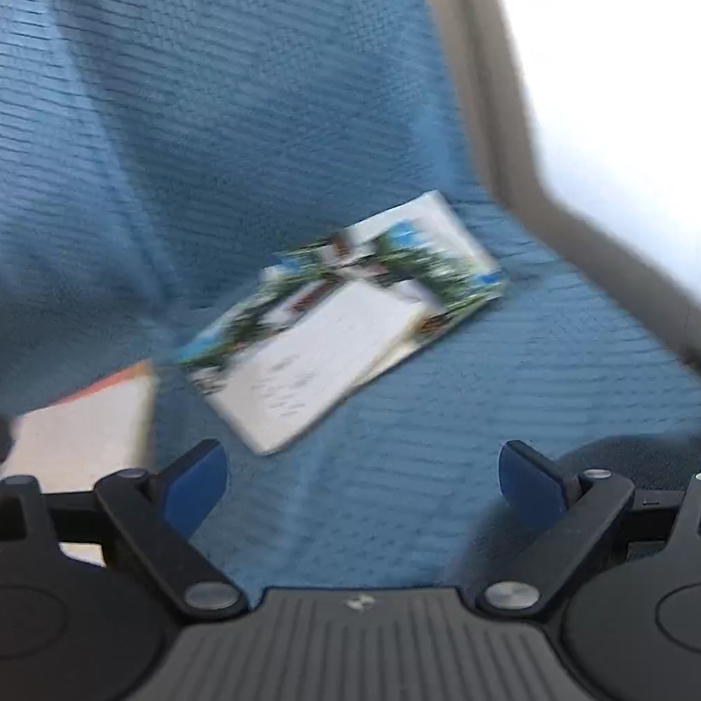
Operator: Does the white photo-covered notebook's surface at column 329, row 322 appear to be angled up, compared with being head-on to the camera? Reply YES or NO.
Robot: YES
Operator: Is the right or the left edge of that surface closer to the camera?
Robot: right
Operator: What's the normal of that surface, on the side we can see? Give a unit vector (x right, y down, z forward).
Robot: (-0.31, -0.69, -0.65)
